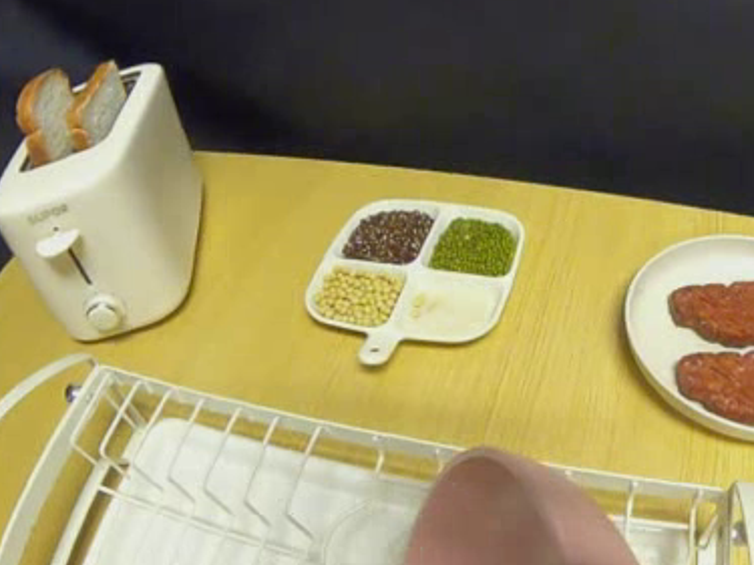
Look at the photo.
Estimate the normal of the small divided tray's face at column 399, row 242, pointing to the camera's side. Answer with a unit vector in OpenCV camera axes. [-0.15, -0.71, -0.69]
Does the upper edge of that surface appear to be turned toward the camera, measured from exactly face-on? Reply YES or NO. NO
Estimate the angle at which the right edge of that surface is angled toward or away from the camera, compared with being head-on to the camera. 10° toward
